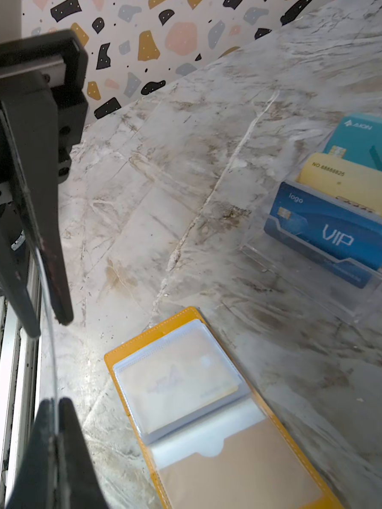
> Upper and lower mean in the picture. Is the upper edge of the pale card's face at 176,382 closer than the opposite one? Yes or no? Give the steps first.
Normal (right, down, forward): (-0.14, -0.56, -0.82)
Result: No
